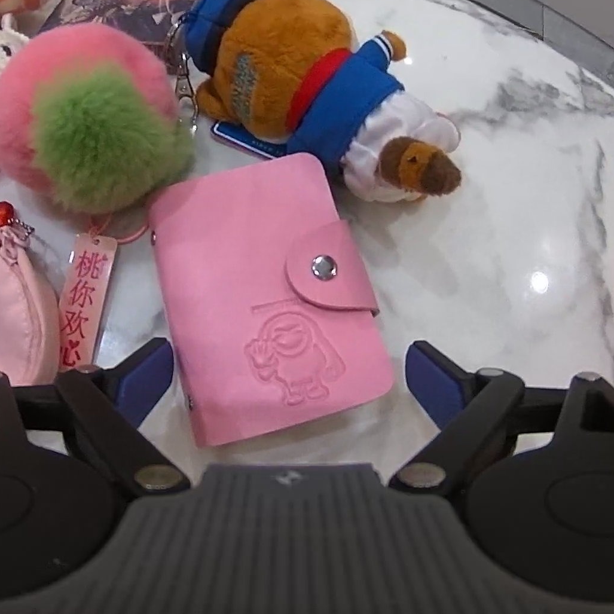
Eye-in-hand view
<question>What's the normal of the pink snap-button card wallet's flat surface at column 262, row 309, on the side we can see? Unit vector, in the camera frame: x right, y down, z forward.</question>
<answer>x=0.06, y=-0.22, z=-0.97</answer>
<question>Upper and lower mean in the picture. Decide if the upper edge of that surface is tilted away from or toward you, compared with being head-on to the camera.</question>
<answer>away from me</answer>
